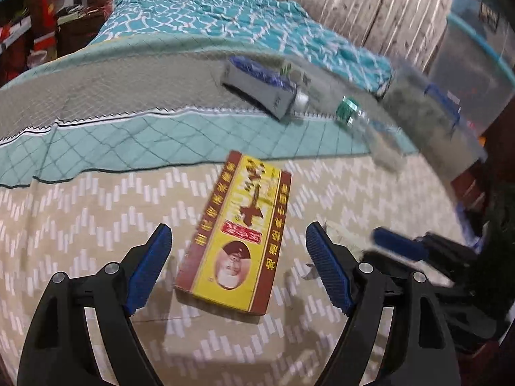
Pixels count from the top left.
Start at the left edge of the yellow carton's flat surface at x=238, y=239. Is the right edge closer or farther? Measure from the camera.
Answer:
Farther
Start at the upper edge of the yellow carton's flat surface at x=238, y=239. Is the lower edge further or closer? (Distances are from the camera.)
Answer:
Closer
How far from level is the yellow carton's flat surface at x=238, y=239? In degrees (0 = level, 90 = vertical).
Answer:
1 degree
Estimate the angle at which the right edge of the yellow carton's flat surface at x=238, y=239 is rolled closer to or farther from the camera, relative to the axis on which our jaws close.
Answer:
13 degrees farther
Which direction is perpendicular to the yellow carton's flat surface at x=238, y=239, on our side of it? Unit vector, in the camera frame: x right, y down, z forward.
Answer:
x=0.30, y=-0.54, z=-0.79
